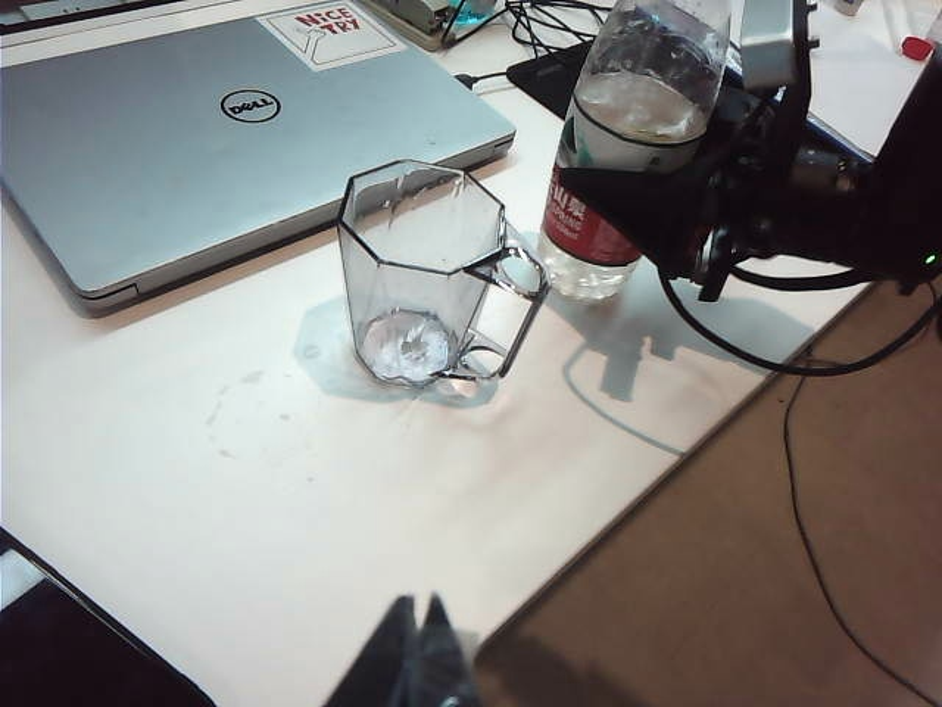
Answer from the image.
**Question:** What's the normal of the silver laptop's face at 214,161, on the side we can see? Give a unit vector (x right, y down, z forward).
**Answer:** [0.16, -0.61, -0.77]

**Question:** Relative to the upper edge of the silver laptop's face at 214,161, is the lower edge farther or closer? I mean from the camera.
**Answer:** Closer.

